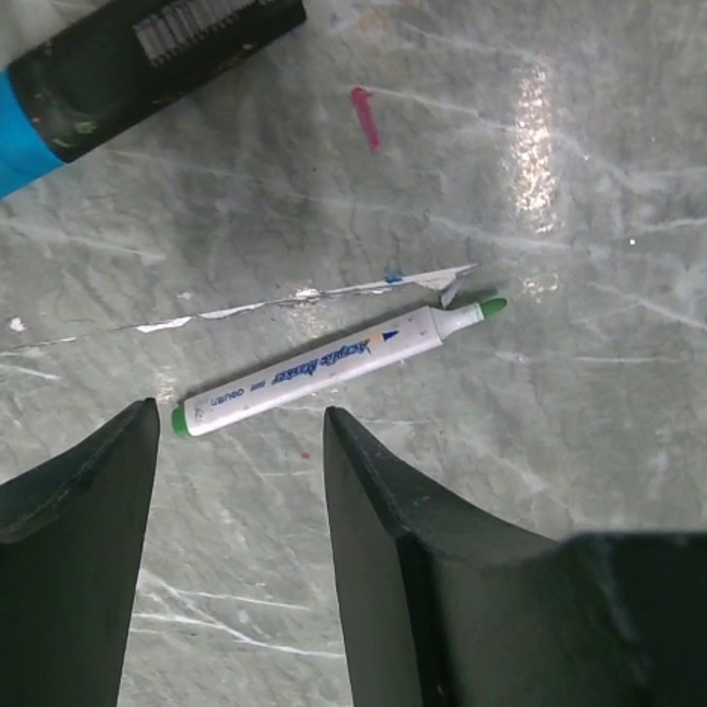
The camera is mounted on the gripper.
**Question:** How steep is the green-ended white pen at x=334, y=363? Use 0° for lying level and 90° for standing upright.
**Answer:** 1 degree

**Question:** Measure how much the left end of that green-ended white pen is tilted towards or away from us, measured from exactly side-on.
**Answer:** 14 degrees away

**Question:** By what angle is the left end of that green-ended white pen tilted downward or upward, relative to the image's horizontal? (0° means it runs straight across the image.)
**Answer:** 21 degrees down

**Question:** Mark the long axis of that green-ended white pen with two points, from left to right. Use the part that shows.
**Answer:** x=172, y=425 and x=504, y=297

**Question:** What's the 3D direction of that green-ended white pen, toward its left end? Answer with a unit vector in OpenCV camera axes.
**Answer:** [-0.91, 0.36, 0.19]

